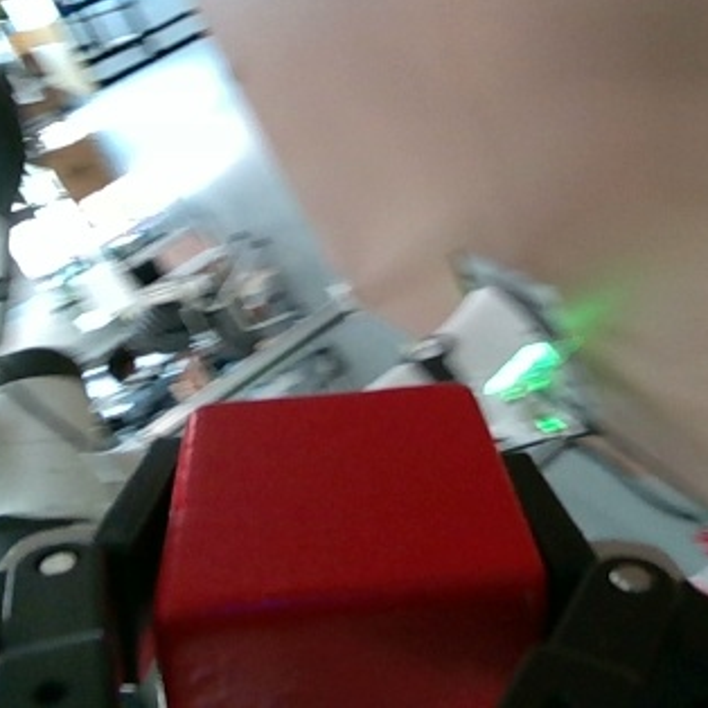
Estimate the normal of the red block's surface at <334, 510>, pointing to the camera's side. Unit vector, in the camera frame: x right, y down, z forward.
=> x=-0.02, y=-0.85, z=-0.53
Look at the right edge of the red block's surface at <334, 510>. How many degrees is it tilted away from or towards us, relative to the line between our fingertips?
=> 1° away
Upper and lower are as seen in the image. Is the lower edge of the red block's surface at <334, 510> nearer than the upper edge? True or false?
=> true
